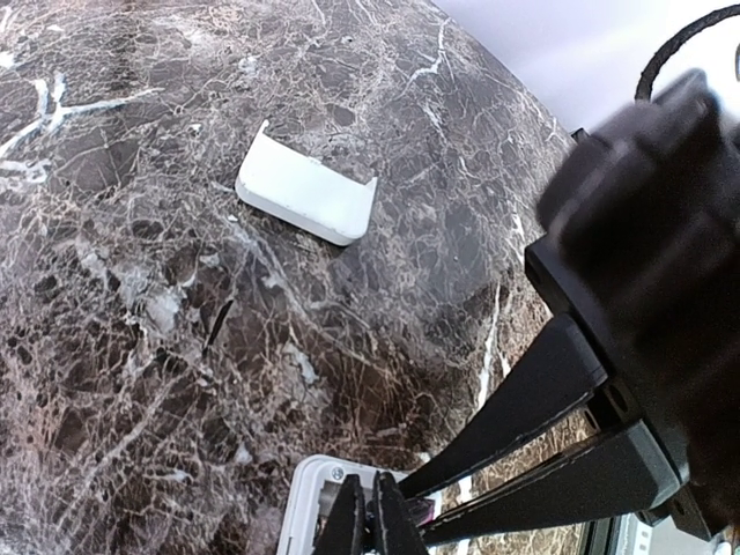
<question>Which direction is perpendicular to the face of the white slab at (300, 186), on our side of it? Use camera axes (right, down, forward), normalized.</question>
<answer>(0.59, -0.49, -0.64)</answer>
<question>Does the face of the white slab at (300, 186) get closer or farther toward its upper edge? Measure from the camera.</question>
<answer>Farther</answer>
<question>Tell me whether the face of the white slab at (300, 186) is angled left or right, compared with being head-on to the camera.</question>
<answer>Right</answer>
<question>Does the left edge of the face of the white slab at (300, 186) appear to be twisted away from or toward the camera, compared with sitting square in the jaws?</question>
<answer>Toward</answer>
